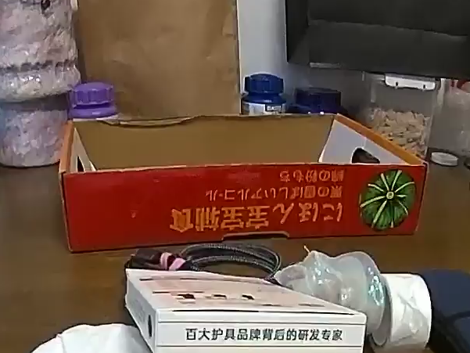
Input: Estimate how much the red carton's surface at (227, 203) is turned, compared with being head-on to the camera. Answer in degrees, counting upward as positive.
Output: -22
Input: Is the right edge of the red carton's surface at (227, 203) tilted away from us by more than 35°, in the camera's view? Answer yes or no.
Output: no
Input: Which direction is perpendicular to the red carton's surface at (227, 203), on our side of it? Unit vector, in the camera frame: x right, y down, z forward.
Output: x=0.22, y=0.33, z=-0.92
